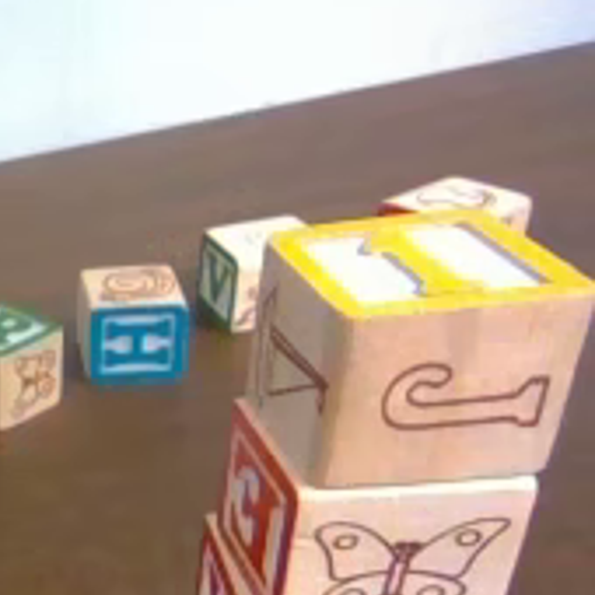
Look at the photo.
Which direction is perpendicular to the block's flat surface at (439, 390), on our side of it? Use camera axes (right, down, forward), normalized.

[0.35, 0.46, -0.82]

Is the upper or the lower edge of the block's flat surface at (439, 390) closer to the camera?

upper

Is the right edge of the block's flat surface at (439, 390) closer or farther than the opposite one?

farther

